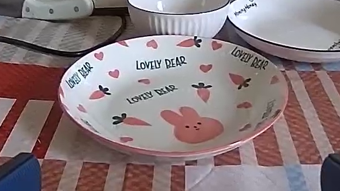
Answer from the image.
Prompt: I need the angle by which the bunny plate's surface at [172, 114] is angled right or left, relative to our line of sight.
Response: 0 degrees.

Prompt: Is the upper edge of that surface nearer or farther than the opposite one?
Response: Farther.

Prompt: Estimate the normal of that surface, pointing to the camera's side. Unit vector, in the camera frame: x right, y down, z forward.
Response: x=0.00, y=-0.86, z=-0.52

